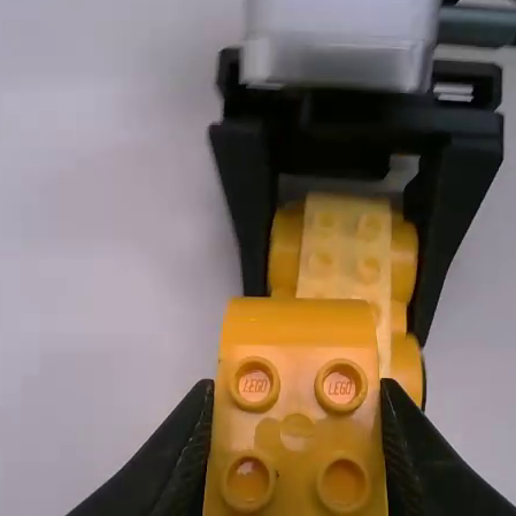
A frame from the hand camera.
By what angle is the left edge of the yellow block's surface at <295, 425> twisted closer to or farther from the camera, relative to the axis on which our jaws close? 1 degree closer
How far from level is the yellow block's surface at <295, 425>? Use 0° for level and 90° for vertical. 4 degrees
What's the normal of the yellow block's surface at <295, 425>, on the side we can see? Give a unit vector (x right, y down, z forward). (-0.04, -0.41, -0.91)
